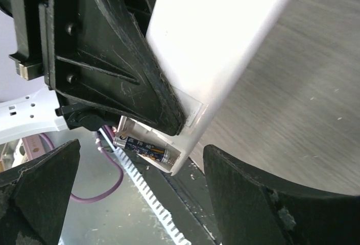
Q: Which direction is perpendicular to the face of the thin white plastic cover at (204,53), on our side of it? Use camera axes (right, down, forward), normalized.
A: (-0.36, 0.45, -0.82)
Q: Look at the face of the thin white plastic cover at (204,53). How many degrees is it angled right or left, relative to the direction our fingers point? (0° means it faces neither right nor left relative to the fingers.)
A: 30 degrees left.
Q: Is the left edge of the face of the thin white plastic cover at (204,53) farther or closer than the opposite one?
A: Farther.
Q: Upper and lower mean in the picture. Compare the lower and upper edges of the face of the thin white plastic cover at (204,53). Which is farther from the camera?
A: Lower.
